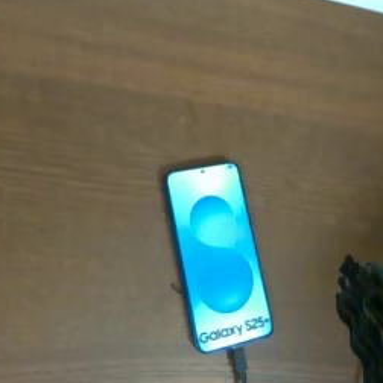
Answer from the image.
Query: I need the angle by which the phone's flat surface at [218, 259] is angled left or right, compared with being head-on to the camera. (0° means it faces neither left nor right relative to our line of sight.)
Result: 24 degrees right.
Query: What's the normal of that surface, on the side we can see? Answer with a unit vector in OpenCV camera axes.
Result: (0.36, -0.10, -0.93)
